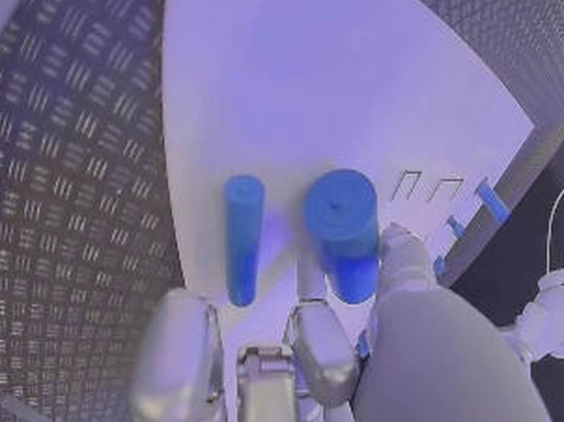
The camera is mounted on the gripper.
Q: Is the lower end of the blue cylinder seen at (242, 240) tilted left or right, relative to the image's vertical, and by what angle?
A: Left by 2 degrees
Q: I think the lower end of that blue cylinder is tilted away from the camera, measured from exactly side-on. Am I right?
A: Yes
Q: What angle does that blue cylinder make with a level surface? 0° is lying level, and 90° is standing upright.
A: 3 degrees
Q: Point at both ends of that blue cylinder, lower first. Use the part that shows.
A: (241, 305) and (246, 175)
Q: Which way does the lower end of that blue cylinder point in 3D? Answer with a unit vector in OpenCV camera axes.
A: (-0.16, 0.81, 0.56)
